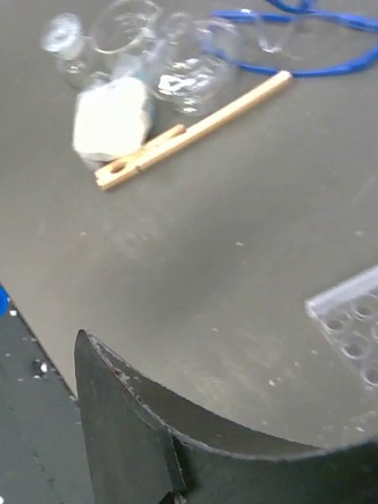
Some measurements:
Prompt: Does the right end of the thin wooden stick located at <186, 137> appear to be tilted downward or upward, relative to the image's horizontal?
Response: Upward.

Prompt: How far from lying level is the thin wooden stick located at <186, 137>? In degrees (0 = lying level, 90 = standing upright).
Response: 1 deg.

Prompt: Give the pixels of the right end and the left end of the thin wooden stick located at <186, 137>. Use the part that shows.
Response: <292, 76> and <99, 188>

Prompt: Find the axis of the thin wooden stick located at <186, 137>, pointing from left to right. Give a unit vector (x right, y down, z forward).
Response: (0.89, -0.45, -0.04)

